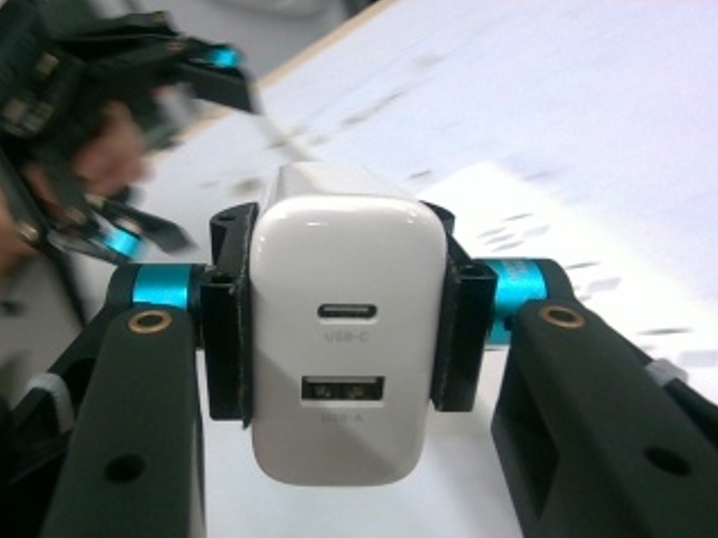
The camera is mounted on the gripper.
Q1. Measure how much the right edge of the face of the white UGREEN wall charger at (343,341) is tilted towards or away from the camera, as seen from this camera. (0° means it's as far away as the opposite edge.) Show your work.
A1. Normal (right, down, forward): (0.10, 0.26, -0.96)
Result: 4° away from the camera.

